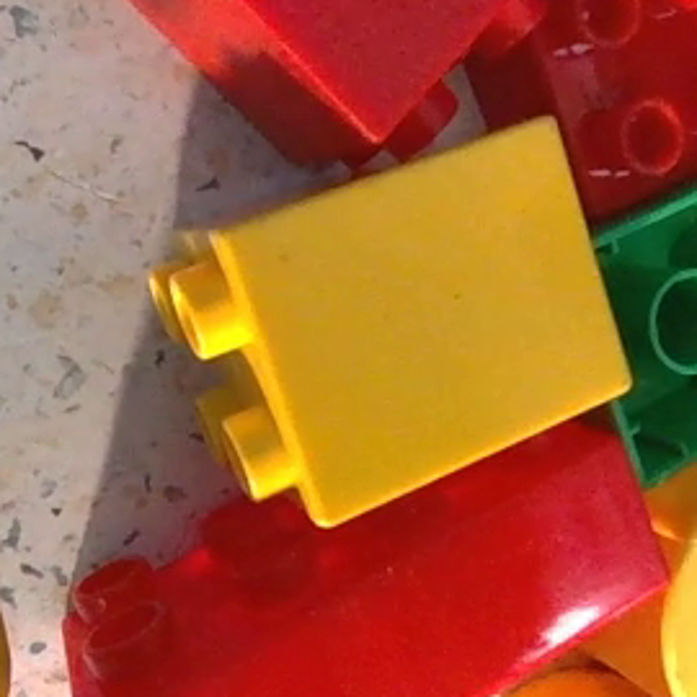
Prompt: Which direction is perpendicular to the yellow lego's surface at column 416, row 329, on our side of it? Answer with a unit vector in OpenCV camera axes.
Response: x=0.31, y=0.10, z=-0.95

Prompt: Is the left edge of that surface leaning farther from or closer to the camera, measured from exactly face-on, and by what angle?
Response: Closer to the camera by 22 degrees

